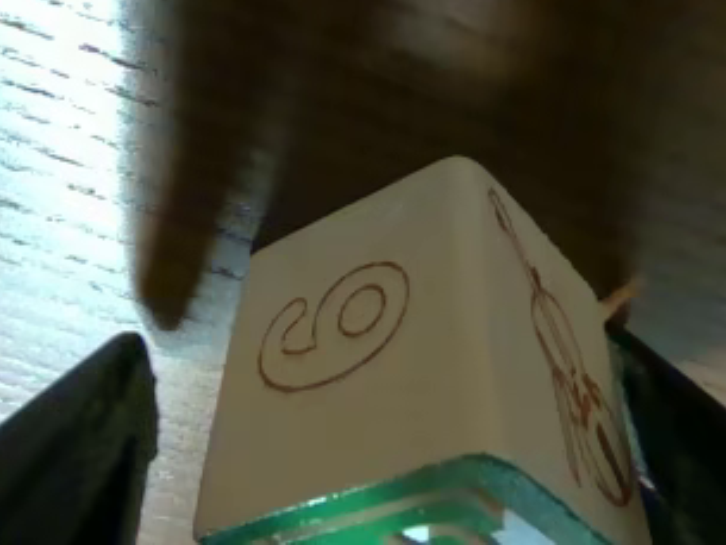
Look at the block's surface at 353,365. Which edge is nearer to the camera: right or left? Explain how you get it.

Normal (right, down, forward): x=-0.61, y=-0.46, z=-0.65
Result: the right edge

